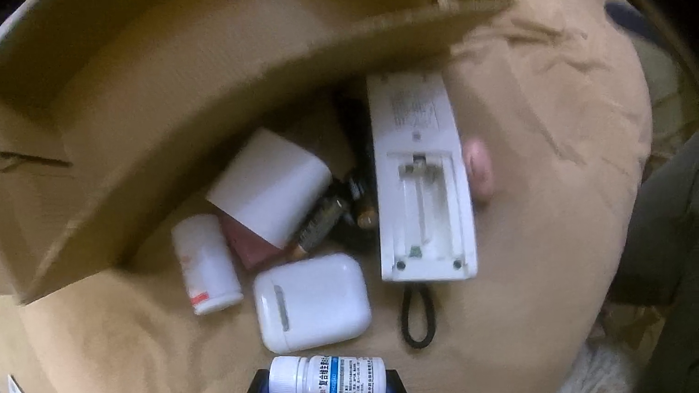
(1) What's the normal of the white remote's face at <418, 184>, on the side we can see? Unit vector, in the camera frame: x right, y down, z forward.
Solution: (-0.06, -0.35, -0.94)
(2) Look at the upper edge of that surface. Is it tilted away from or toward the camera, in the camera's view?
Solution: Away.
